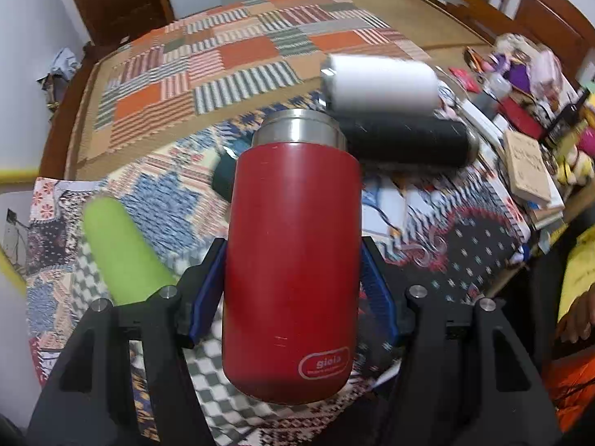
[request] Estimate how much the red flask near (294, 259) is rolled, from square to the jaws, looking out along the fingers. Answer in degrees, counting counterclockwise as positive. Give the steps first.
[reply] Ends: upper (302, 109); lower (284, 404)
Axis, lower to upper (right, down, forward): x=0.05, y=-0.98, z=0.17
Fingers: x=-0.02, y=-0.43, z=0.90
Result: -4
